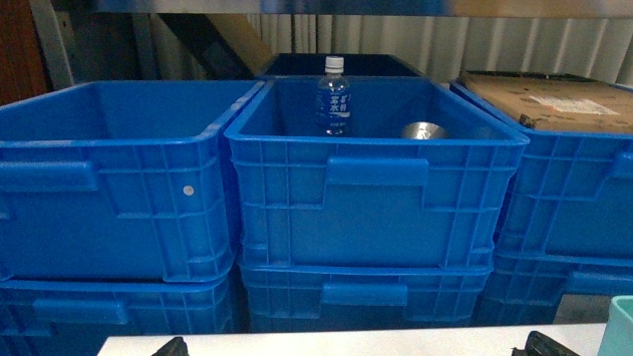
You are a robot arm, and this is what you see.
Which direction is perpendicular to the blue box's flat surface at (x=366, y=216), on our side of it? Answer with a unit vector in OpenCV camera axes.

(-0.01, 0.39, -0.92)

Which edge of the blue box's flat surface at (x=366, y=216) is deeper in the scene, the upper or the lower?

Lower.

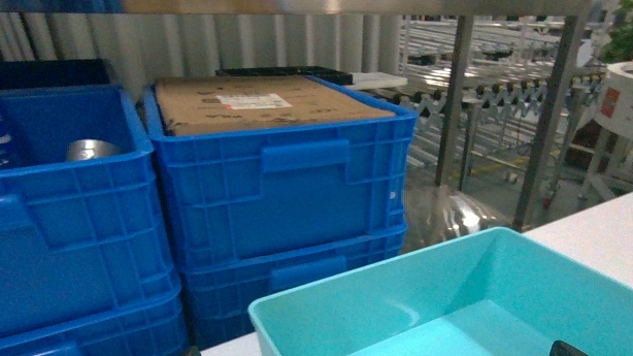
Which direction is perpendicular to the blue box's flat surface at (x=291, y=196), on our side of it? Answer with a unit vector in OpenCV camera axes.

(0.38, 0.34, -0.86)

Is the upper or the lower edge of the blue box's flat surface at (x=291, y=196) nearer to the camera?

Upper.

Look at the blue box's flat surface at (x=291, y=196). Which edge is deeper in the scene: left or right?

Right.

